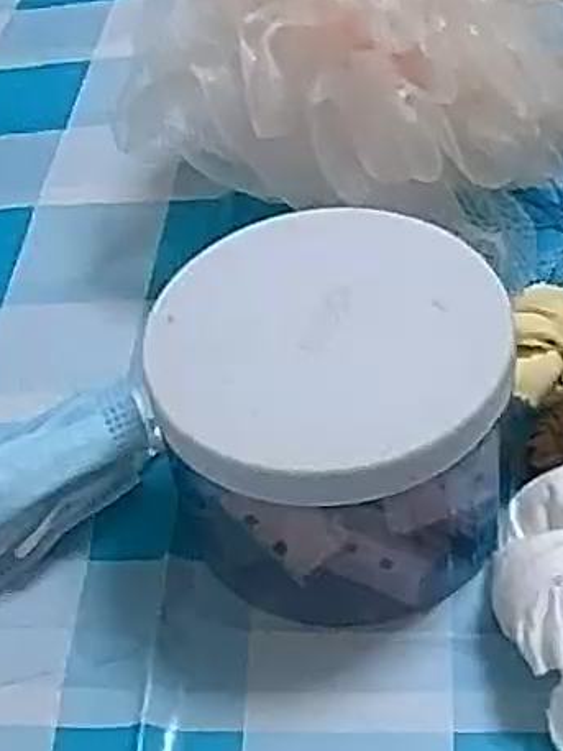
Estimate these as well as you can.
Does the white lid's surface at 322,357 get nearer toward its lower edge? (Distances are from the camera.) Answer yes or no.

yes

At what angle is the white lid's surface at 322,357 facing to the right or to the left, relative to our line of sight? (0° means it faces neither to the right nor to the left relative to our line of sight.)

left by 7 degrees

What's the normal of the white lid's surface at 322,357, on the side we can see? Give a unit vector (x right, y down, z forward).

(-0.12, -0.67, -0.73)

